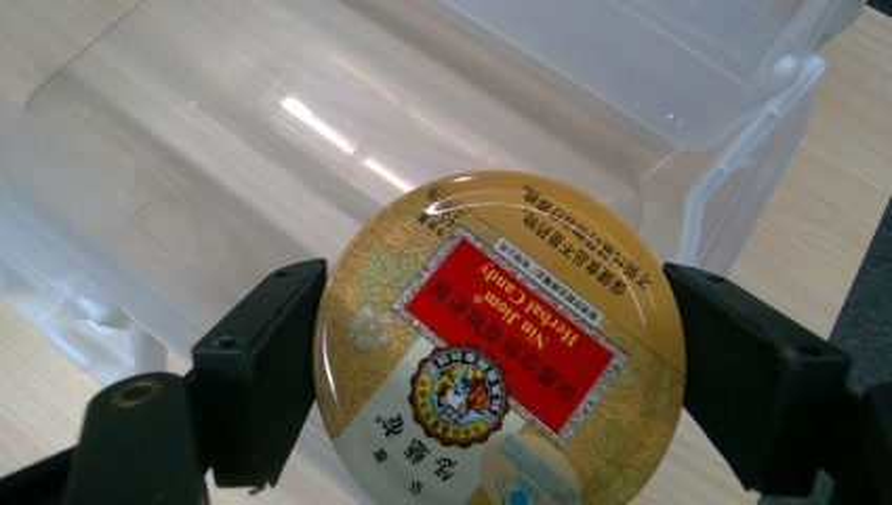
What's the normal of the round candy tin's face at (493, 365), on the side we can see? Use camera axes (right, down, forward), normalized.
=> (-0.01, -0.17, -0.99)
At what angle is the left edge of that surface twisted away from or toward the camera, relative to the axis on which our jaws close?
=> away by 1°
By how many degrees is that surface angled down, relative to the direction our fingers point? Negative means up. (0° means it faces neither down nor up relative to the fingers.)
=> -27
